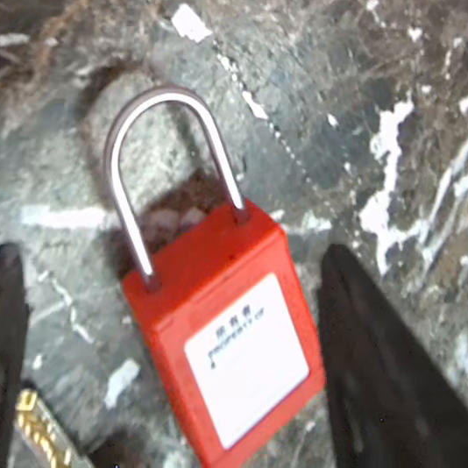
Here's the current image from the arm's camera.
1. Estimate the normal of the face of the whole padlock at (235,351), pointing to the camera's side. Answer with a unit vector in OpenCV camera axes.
(0.51, 0.41, -0.76)
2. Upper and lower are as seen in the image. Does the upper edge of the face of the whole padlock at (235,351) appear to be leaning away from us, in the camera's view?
no
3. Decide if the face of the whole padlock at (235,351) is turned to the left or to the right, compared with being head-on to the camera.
to the right
